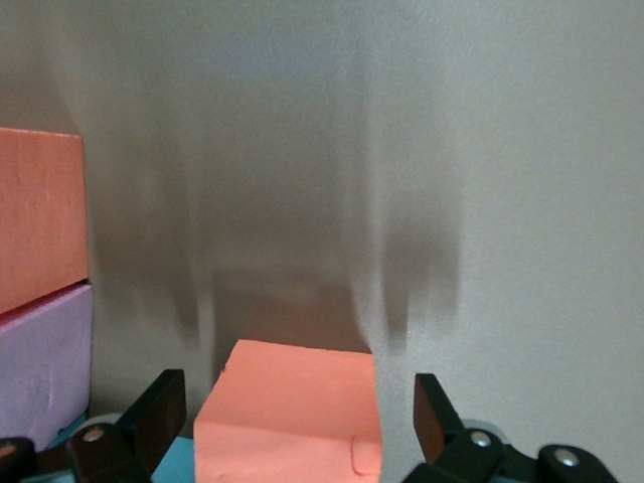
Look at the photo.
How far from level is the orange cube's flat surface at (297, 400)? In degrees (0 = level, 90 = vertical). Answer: 89°
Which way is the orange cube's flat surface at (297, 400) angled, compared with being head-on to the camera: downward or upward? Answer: up
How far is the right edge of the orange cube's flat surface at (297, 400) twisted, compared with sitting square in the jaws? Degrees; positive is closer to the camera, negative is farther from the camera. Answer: -6
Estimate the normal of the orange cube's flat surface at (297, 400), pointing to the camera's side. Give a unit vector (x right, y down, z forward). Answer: [0.08, -0.98, -0.17]
